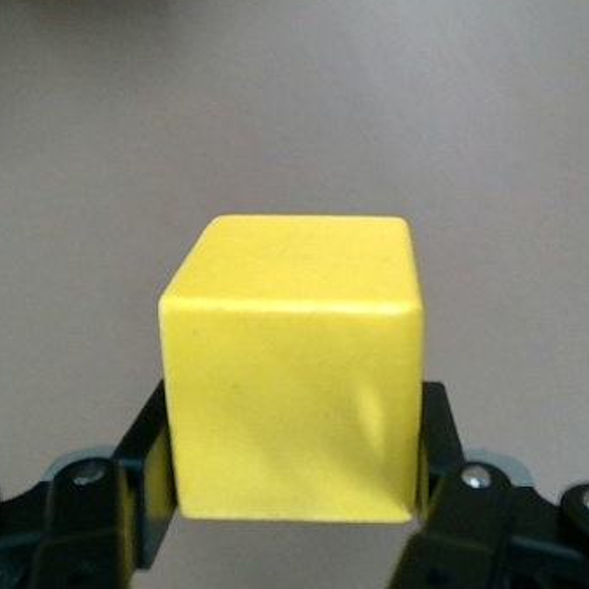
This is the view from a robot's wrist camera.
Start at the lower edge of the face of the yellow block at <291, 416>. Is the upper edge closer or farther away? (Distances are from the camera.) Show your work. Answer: Normal (right, down, forward): [-0.13, 0.36, -0.92]
Result: Closer
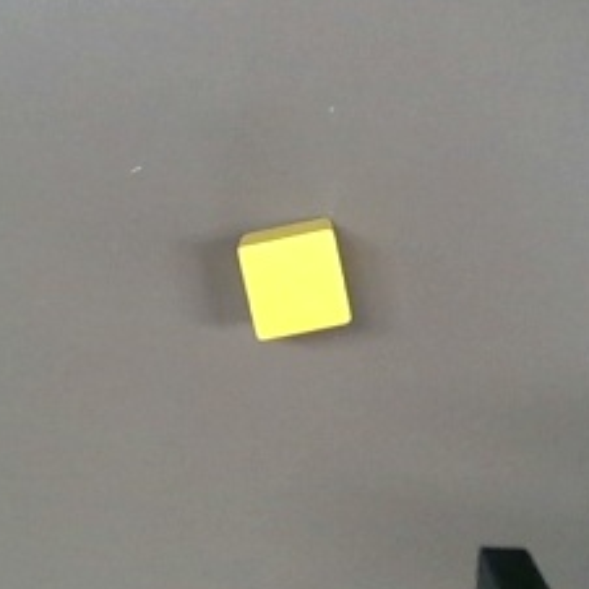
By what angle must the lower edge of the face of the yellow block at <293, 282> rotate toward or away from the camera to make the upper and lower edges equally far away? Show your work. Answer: Normal (right, down, forward): [-0.03, 0.16, -0.99]
Result: Turn it 9° toward the camera
